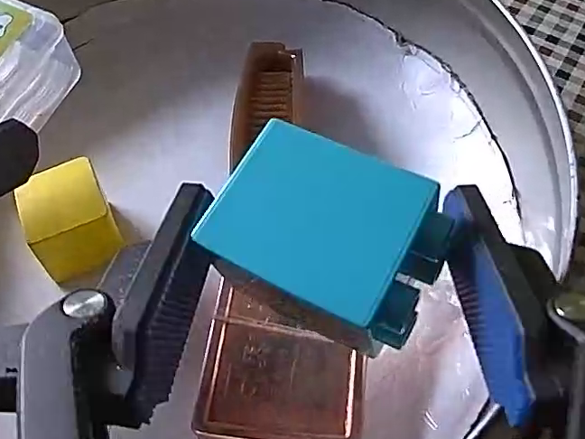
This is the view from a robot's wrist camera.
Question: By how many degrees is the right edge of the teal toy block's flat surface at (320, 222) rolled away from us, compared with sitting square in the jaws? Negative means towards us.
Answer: -6

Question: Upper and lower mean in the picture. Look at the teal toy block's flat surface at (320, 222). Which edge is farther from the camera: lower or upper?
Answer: upper

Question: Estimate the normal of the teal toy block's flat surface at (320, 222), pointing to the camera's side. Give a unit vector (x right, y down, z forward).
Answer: [-0.15, -0.40, -0.90]

